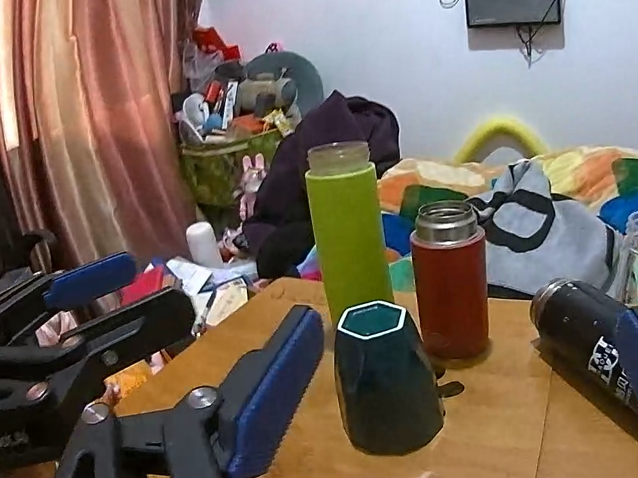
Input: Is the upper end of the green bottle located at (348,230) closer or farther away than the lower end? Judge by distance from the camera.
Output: closer
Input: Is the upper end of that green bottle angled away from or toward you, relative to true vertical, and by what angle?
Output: away by 2°
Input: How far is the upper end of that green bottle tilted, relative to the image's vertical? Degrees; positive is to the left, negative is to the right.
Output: 10
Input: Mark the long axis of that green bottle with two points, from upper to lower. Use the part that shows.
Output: (335,143) and (365,317)
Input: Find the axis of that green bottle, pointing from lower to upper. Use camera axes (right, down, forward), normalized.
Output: x=-0.18, y=-0.93, z=-0.33
